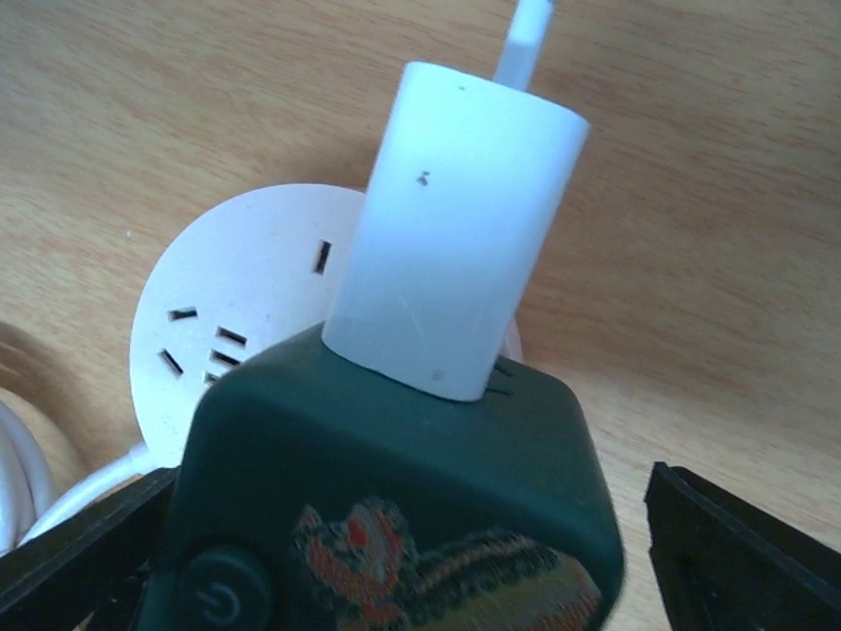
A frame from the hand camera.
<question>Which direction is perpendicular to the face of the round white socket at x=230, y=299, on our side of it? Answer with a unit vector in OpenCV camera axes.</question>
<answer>(-0.21, 0.16, -0.96)</answer>
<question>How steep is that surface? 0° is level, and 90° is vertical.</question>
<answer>1°.</answer>
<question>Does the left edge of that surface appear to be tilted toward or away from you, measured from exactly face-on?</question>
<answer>Away from me.</answer>
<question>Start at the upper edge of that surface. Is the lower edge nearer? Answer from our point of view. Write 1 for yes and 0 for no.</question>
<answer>0</answer>
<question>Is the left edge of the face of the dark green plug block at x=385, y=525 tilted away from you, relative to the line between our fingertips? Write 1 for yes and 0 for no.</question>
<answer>1</answer>
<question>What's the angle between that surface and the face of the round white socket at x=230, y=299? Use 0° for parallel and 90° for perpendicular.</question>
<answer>3°.</answer>
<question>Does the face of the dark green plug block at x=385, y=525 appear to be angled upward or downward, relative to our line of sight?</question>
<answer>Downward.</answer>
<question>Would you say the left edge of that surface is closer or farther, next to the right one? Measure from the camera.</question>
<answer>Farther.</answer>
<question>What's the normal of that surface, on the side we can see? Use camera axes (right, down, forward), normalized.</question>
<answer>(-0.17, 0.16, -0.97)</answer>
